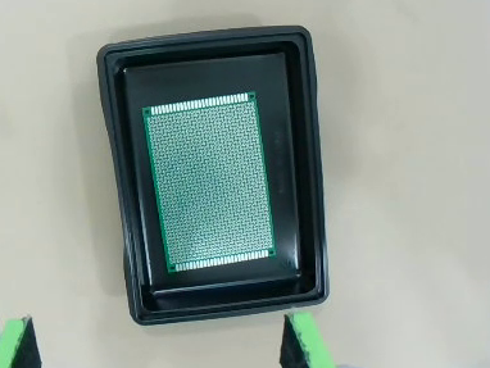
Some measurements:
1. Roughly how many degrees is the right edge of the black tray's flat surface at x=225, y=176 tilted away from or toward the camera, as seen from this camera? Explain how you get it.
Normal (right, down, forward): x=0.15, y=0.15, z=-0.98
Result: away by 6°
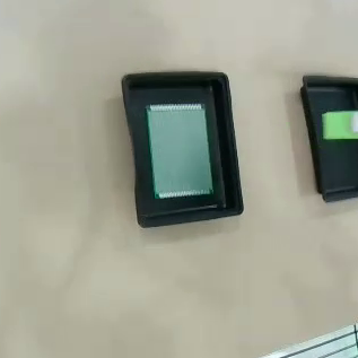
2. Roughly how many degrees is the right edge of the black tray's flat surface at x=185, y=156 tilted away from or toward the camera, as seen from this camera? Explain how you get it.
Normal (right, down, forward): x=0.30, y=-0.08, z=-0.95
Result: away by 19°
